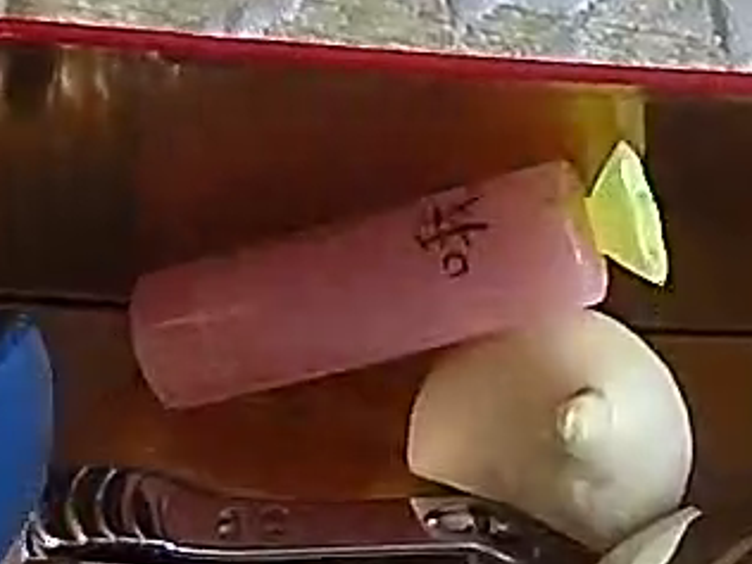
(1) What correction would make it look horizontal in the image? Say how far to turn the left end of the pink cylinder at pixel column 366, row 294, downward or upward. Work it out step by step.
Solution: Ends: left column 135, row 353; right column 597, row 230
Result: Turn it 15 deg up
